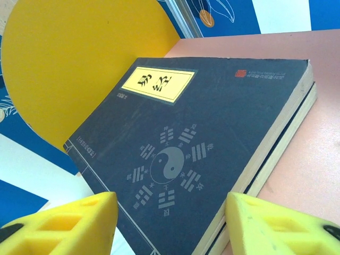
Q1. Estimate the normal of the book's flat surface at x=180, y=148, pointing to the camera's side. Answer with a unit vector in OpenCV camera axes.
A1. x=-0.54, y=-0.55, z=-0.63

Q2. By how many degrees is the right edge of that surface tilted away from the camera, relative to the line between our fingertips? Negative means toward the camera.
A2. -33

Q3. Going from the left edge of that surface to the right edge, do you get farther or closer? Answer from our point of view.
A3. closer

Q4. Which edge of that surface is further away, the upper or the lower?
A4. upper

